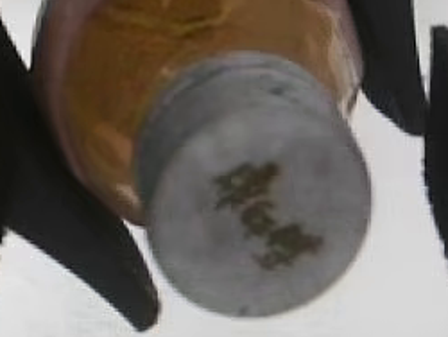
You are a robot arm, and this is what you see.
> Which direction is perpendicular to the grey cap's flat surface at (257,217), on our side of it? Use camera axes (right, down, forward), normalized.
x=0.14, y=0.37, z=-0.92
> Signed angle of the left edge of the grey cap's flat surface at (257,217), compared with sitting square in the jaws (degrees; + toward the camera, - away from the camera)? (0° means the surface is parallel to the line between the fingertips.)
7
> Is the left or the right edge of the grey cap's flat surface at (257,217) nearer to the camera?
the left edge
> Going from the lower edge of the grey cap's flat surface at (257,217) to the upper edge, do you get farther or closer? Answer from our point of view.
closer
